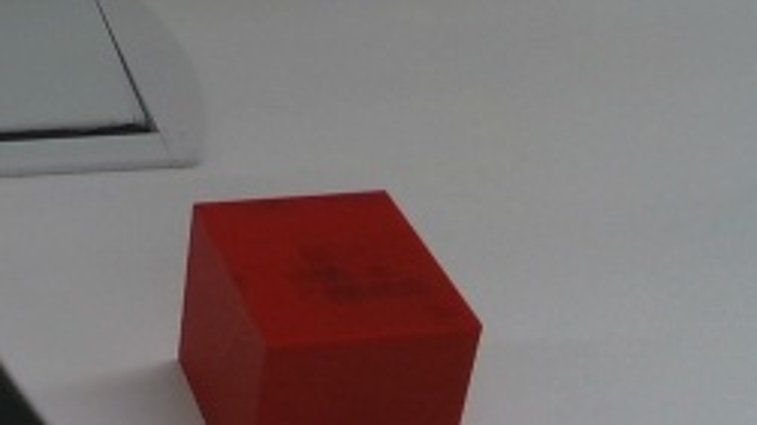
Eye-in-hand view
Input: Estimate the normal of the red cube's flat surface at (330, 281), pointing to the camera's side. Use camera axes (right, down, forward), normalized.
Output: [0.12, -0.81, -0.58]
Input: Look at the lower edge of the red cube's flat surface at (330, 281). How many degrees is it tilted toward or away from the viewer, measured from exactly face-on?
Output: Toward by 52 degrees
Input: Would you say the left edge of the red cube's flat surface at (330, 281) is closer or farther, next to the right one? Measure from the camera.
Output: Closer
